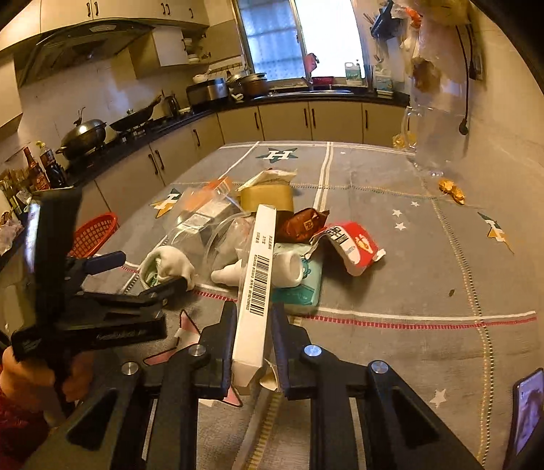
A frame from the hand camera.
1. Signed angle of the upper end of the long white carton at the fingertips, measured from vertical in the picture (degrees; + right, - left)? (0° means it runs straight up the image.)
7
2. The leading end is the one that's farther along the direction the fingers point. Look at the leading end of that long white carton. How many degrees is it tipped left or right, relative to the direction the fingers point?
8 degrees right
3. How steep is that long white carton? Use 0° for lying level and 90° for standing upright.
4 degrees
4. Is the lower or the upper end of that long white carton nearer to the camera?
Lower
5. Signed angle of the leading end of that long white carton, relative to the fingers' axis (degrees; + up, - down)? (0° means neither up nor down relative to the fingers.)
33
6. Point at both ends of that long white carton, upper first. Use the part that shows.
column 267, row 205 and column 244, row 387
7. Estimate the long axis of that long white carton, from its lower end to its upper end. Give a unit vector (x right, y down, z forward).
[0.06, -0.69, 0.72]
